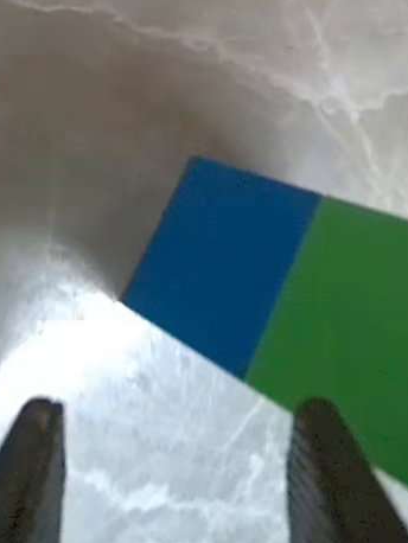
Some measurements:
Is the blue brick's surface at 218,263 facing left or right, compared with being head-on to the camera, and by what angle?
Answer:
Left by 41°.
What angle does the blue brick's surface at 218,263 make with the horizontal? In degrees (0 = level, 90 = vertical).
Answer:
85°.
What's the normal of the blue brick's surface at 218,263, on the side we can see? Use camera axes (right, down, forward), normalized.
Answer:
[-0.64, -0.28, -0.71]
